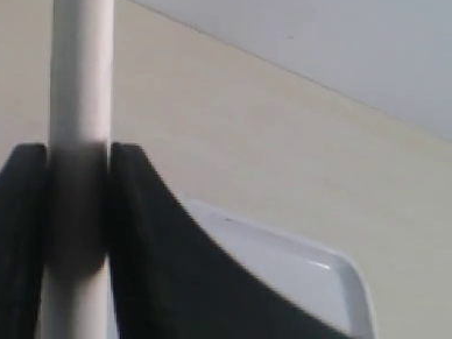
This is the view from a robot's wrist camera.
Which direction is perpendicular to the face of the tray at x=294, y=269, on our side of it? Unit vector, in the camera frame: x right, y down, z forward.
(0.51, -0.47, -0.72)
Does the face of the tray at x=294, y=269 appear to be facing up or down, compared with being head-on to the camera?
up
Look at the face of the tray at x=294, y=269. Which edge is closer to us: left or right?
left
